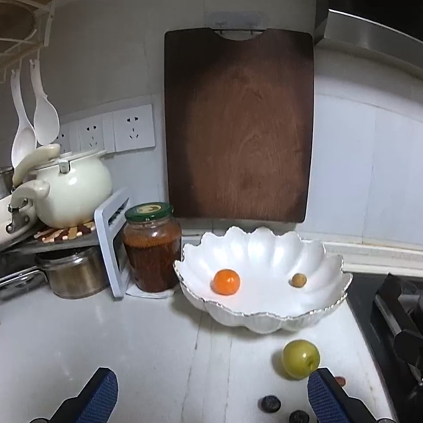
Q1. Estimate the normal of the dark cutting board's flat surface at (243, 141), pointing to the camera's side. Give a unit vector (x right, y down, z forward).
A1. [-0.11, 0.29, -0.95]

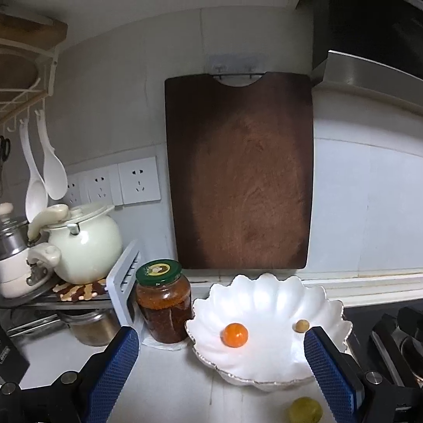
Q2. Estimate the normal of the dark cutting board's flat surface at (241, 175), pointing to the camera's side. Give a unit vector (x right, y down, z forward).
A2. [-0.11, 0.25, -0.96]

